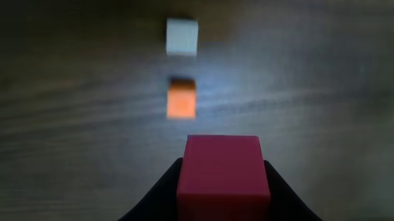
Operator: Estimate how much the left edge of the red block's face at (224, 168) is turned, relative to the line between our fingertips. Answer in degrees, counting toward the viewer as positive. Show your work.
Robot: Normal (right, down, forward): (-0.02, -0.84, -0.55)
Line between the fingertips: (0.99, 0.03, -0.15)
Result: 2
